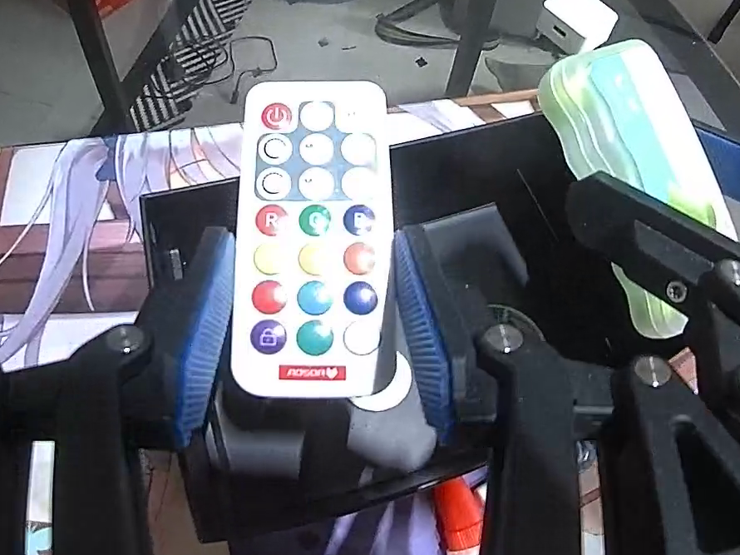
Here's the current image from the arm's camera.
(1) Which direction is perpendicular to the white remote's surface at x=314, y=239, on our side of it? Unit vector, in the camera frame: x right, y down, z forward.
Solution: (0.09, -0.16, -0.98)
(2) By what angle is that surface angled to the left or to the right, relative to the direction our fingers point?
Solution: left by 2°
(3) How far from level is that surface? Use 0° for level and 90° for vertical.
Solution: 15°
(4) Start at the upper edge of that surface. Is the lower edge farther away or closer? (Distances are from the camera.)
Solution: closer
